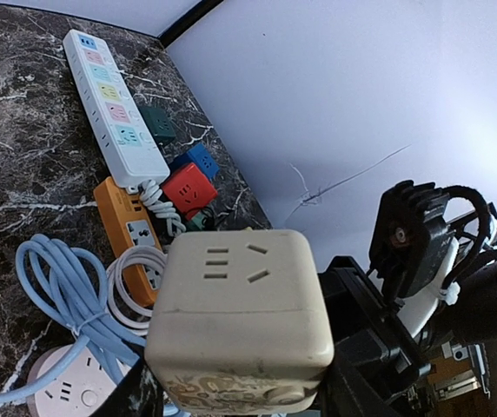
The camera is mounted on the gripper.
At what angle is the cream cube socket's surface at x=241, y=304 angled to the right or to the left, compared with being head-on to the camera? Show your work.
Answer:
Normal (right, down, forward): (0.01, -0.85, -0.53)
Result: 0°
